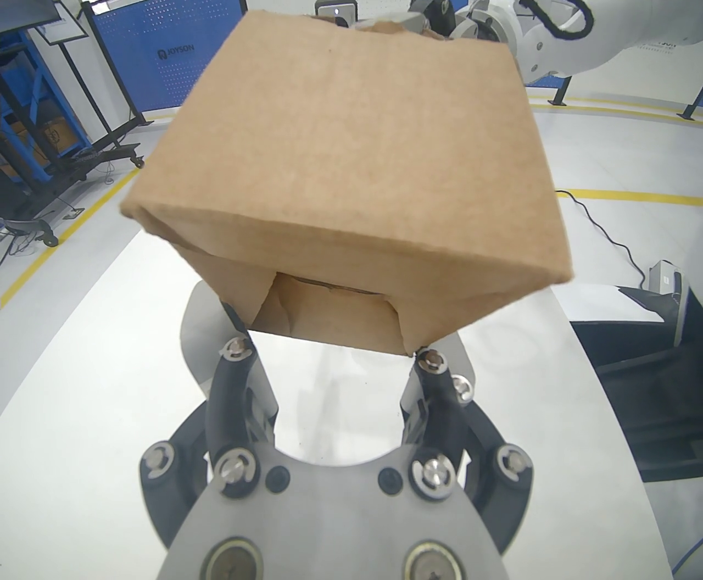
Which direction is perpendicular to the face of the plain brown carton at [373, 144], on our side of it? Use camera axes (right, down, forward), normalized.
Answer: [0.07, -0.39, -0.92]
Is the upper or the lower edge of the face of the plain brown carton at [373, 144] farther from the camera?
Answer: upper
